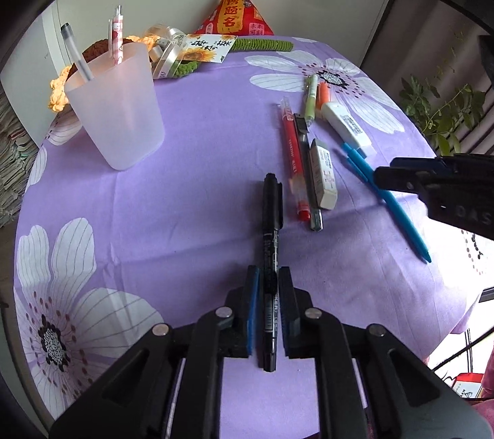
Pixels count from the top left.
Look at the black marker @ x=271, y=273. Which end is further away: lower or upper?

Upper.

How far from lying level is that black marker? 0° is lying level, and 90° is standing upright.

1°.

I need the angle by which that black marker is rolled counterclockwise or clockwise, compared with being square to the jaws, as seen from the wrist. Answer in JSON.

{"direction": "CW", "degrees": 2}

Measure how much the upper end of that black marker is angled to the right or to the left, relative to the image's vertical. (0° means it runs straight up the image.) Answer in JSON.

{"direction": "right", "degrees": 1}

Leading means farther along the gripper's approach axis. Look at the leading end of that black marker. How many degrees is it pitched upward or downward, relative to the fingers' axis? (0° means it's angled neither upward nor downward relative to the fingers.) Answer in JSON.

{"direction": "up", "degrees": 53}

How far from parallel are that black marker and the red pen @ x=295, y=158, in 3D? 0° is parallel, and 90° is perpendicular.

5°.

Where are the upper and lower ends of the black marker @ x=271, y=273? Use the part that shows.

x=273, y=173 and x=268, y=371

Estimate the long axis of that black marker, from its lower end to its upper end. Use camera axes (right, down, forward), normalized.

(0.07, -0.92, 0.38)

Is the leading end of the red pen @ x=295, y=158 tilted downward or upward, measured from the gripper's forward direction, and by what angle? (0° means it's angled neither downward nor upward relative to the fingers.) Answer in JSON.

{"direction": "up", "degrees": 53}

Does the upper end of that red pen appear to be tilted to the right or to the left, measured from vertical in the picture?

Left.

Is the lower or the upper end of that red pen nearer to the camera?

Lower.

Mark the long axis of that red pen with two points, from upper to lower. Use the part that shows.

x=284, y=97 and x=304, y=221

